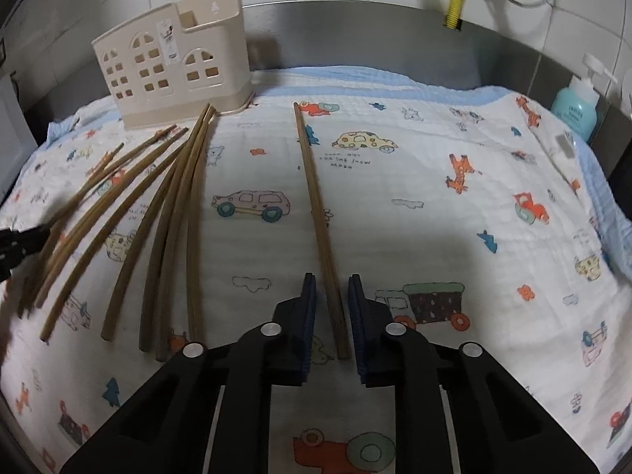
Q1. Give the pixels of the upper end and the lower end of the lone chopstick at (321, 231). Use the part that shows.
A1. (297, 102) and (346, 358)

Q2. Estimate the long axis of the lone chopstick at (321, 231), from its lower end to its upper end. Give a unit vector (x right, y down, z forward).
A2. x=-0.14, y=-0.82, z=0.56

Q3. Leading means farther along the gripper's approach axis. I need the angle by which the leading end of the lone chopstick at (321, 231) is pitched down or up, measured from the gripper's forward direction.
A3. Up by 37 degrees

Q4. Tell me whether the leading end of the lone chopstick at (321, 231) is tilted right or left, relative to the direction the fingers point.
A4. Left

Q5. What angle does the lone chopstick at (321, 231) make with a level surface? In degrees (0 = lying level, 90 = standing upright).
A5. 0 degrees

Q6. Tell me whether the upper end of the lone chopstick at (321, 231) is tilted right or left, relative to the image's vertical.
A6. Left

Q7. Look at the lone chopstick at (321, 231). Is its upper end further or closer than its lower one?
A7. Further

